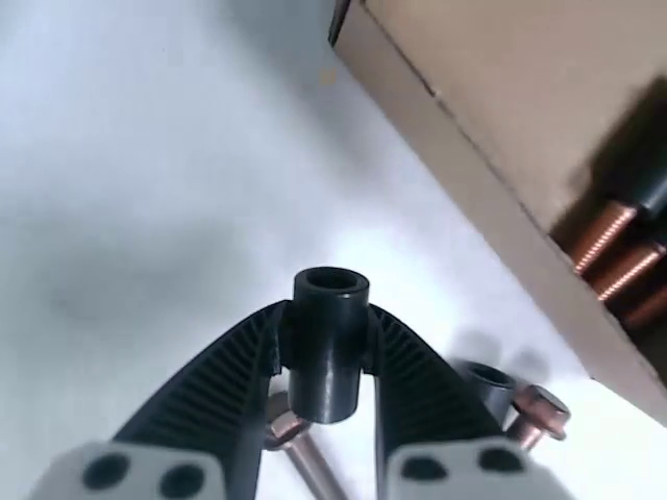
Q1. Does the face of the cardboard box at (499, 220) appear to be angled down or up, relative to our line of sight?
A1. Down.

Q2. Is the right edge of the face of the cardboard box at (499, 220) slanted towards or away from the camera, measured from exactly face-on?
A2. Towards the camera.

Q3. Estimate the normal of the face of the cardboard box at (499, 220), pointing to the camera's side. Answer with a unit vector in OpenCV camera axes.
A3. [-0.75, 0.66, 0.05]

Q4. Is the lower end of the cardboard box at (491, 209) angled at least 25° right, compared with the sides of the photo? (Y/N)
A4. Y

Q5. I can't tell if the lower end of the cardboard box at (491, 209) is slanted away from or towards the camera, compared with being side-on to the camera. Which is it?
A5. Away from the camera.

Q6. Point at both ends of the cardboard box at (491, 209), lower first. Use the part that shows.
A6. (662, 428) and (339, 15)

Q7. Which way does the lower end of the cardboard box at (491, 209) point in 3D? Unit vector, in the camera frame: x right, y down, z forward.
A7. [0.66, 0.73, 0.19]

